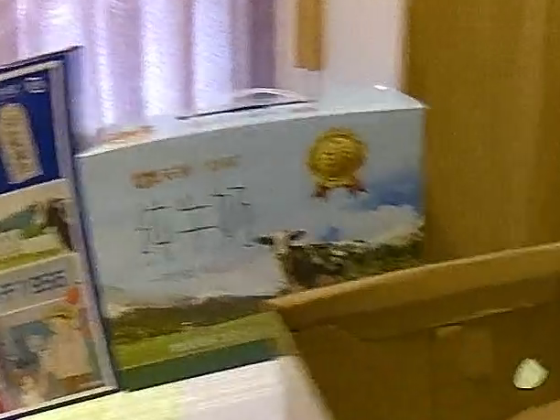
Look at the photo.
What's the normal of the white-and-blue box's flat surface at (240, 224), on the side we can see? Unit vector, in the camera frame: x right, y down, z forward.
x=0.12, y=0.26, z=-0.96
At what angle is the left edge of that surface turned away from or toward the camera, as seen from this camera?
toward by 4 deg
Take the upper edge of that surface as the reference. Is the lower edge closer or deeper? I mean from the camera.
deeper
